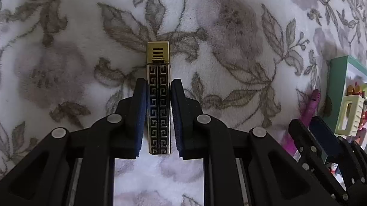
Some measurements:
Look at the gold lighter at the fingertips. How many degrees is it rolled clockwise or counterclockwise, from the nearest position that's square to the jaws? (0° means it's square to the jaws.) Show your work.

Ends: upper 158,41; lower 158,154
Axis, lower to upper (right, down, forward): [-0.01, -1.00, -0.09]
Fingers: [-0.14, -0.59, 0.79]
Result: 0°

